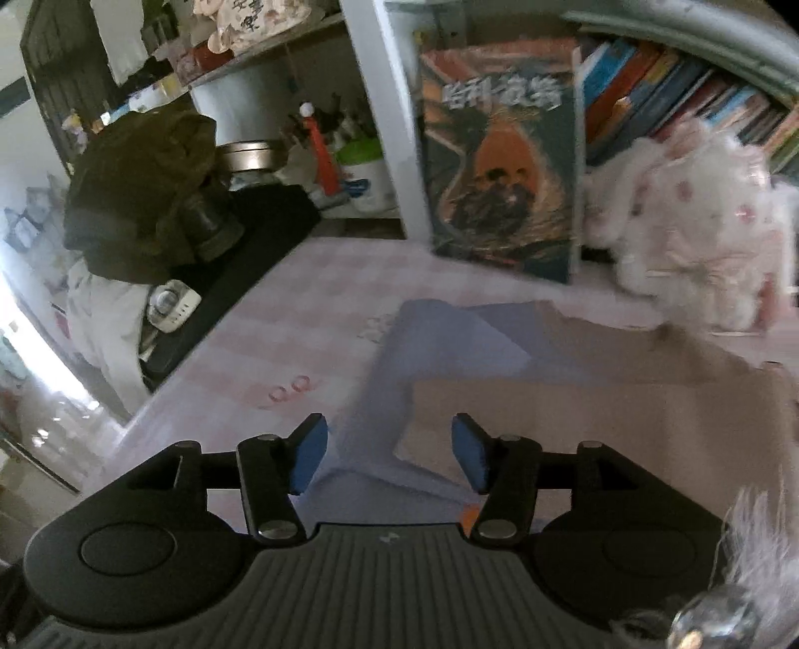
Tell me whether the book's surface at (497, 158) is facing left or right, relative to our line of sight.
left
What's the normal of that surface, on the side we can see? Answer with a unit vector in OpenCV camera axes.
[-0.65, 0.40, -0.65]
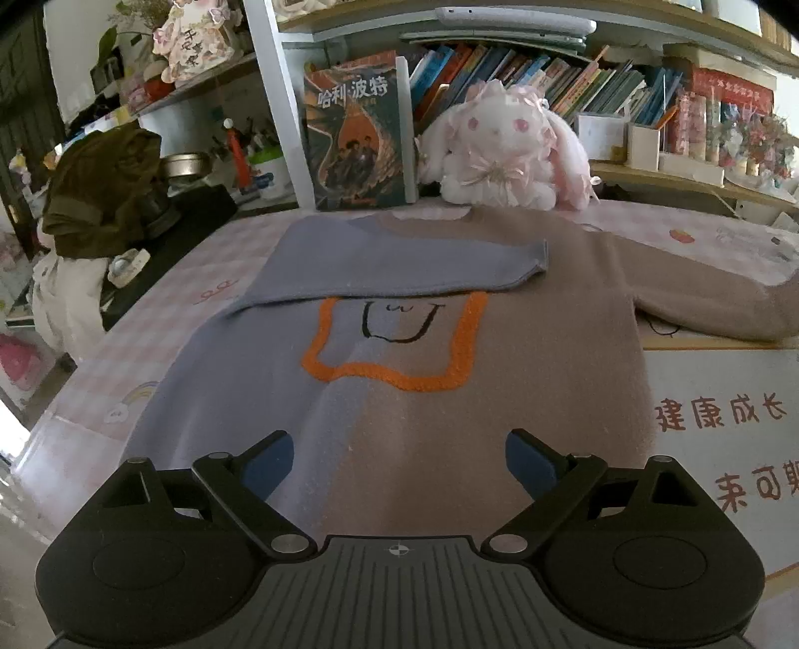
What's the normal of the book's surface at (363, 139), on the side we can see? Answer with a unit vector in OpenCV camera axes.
[-0.48, 0.39, -0.79]
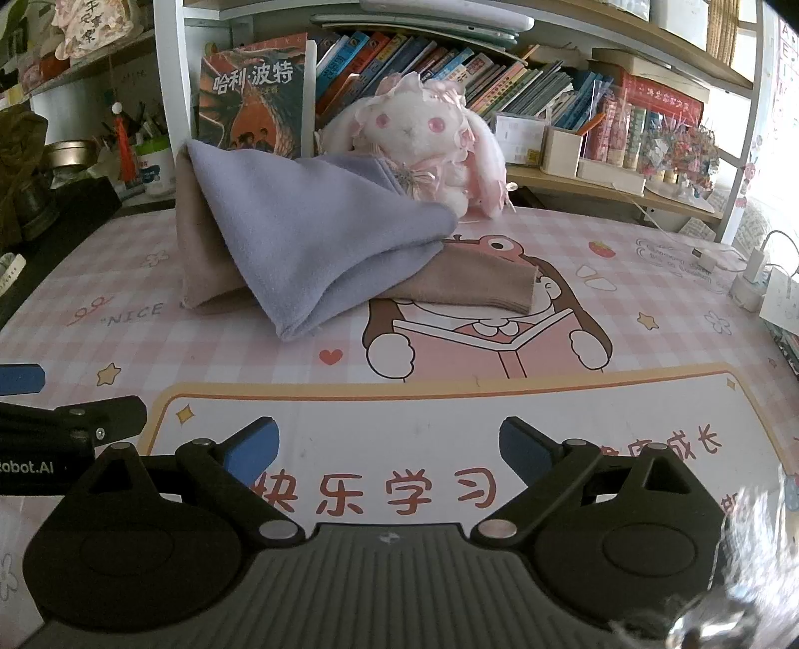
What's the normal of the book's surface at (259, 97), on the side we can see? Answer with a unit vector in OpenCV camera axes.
[-0.21, 0.41, -0.89]
